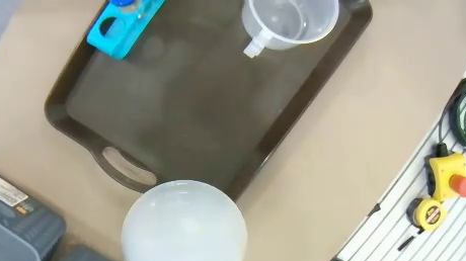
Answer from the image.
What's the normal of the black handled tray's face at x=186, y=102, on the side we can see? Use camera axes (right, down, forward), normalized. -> [0.07, 0.12, -0.99]
